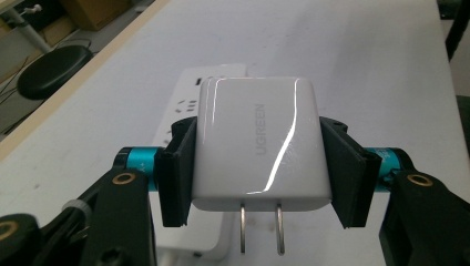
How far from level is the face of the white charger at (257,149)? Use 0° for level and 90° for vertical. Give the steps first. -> Normal (right, down, forward): [-0.02, -0.45, -0.89]
Up: [-0.19, -0.62, -0.76]
Result: 16 degrees
